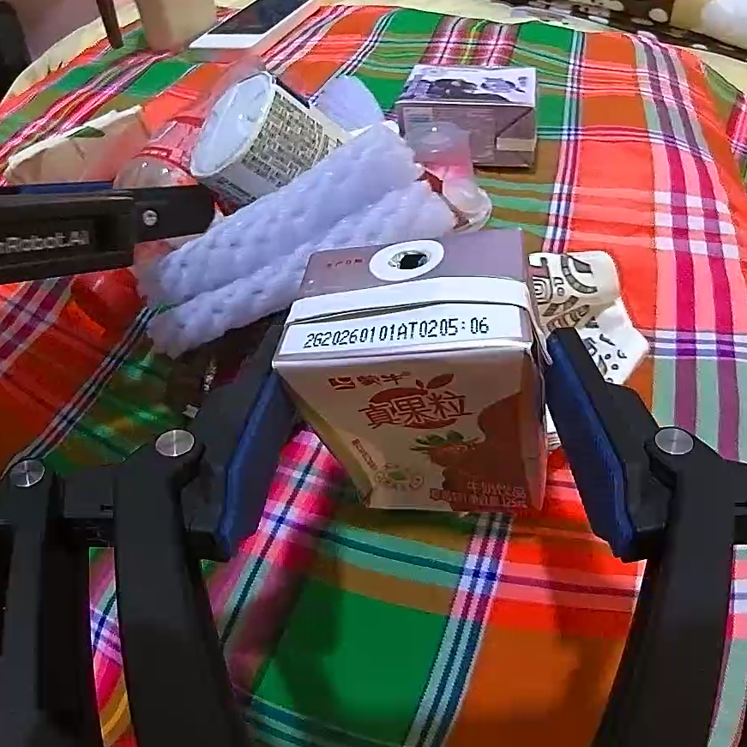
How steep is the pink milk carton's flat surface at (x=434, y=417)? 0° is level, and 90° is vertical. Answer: 85 deg.
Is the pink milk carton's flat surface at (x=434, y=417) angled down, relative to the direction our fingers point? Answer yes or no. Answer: Yes.
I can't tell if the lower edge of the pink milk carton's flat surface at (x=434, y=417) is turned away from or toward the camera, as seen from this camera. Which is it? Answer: Away.
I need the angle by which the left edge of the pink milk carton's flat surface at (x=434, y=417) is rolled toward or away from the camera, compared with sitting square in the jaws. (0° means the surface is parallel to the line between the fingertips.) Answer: 5 deg away.
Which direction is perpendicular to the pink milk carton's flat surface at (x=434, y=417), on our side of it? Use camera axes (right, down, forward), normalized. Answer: (-0.15, 0.78, -0.61)
